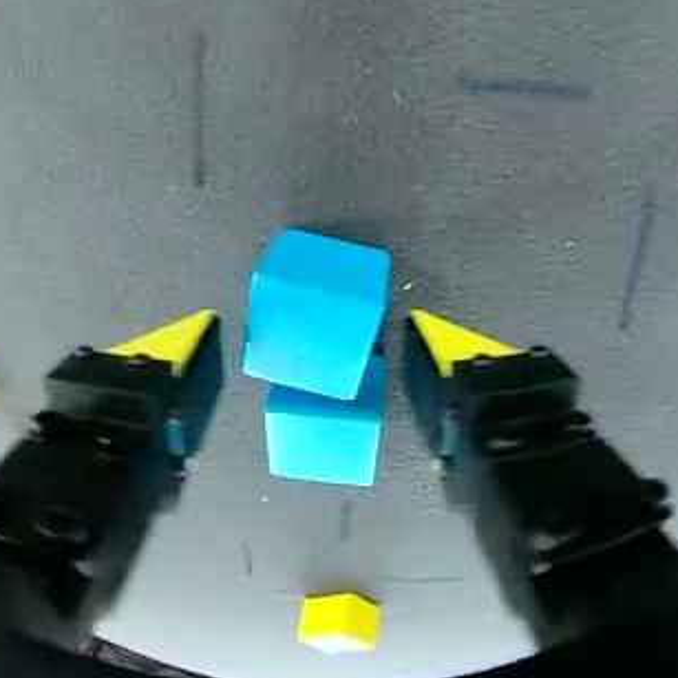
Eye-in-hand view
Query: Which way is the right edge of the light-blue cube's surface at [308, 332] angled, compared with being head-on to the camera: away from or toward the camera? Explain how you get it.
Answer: Normal (right, down, forward): (-0.12, 0.50, -0.86)
Result: toward the camera
